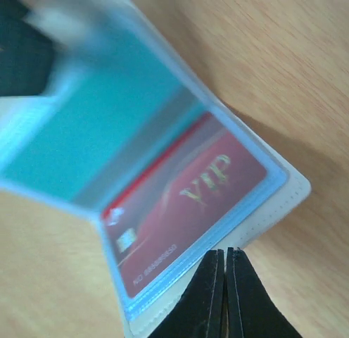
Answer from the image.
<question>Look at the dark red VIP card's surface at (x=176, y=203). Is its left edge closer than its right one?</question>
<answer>No.</answer>
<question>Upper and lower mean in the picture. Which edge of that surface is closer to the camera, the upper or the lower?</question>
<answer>The lower edge.</answer>
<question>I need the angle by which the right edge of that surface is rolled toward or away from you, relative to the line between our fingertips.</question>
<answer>26 degrees toward me.</answer>
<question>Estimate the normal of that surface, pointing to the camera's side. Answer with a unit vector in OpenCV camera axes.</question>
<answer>(-0.59, -0.37, -0.72)</answer>
